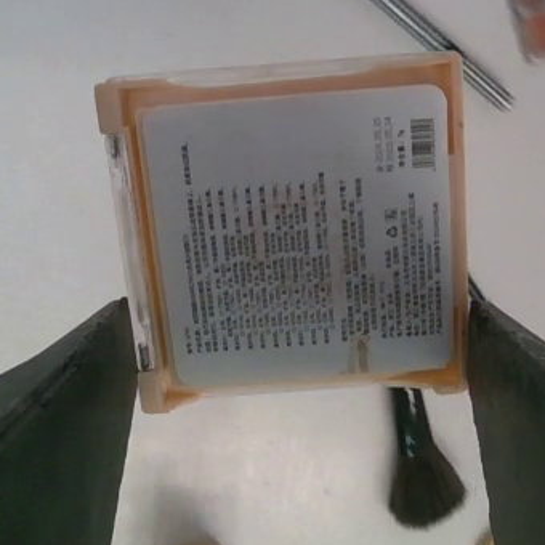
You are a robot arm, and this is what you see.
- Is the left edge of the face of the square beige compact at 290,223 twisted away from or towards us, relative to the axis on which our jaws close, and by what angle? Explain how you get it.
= Normal (right, down, forward): [0.00, 0.33, -0.94]
Line between the fingertips: [1.00, 0.00, -0.06]
Result: towards us by 3°
